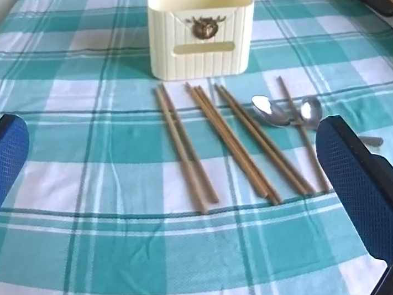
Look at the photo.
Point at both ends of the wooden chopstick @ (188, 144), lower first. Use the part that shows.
(216, 203) and (160, 84)
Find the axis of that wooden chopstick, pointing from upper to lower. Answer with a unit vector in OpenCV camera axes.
(0.34, 0.71, -0.61)
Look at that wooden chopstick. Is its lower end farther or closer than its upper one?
Closer.
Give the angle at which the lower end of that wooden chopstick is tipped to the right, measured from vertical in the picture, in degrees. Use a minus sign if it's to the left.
25
